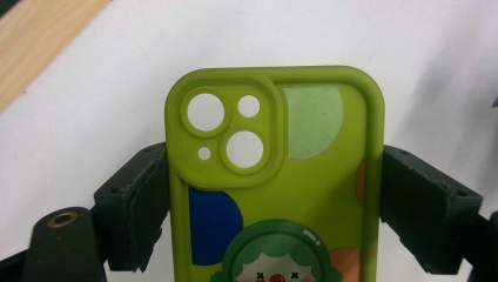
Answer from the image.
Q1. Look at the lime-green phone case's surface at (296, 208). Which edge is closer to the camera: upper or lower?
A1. upper

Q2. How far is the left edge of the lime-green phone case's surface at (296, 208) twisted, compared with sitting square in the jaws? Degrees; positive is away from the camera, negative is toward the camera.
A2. -1

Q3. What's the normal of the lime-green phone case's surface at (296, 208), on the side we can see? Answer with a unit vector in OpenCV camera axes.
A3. [0.01, 0.11, -0.99]

